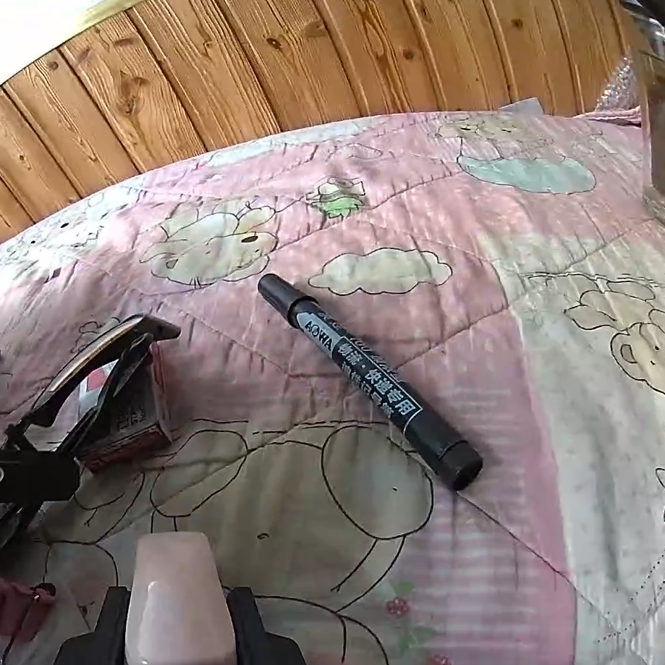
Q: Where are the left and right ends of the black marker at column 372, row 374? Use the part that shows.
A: column 260, row 278 and column 472, row 482
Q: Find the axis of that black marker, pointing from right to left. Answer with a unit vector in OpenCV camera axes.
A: (-0.53, -0.46, 0.71)
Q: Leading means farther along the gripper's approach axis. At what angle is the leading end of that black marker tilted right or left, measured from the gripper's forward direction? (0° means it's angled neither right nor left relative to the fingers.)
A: 20 degrees left
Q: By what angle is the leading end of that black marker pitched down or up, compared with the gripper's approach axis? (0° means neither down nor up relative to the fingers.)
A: 32 degrees up
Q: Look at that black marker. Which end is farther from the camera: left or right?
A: The left end
